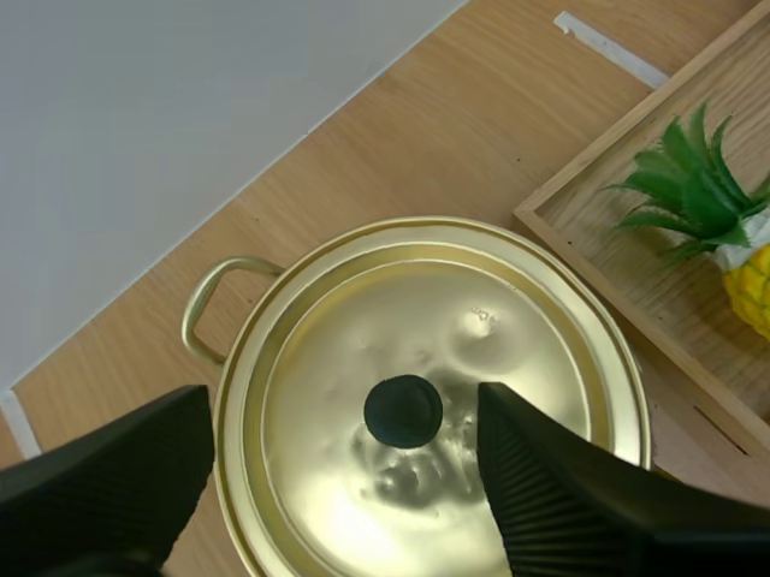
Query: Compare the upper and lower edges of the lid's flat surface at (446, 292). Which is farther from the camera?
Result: Upper.
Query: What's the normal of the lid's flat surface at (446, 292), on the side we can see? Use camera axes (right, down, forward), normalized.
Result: (-0.24, -0.28, -0.93)
